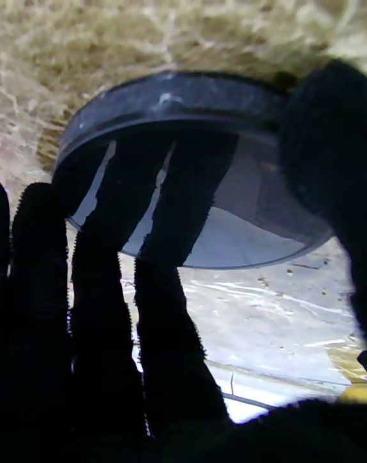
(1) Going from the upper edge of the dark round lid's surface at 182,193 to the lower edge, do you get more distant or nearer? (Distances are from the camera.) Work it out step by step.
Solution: Normal (right, down, forward): [-0.08, 0.83, -0.55]
Result: More distant.
